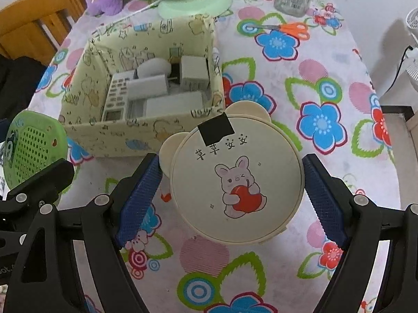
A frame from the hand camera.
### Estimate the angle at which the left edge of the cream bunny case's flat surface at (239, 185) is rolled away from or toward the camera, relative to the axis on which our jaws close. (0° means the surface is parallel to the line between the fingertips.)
1° away

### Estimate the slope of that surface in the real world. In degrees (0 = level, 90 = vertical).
9°

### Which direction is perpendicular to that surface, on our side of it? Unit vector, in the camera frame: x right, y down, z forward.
(-0.11, -0.14, -0.98)

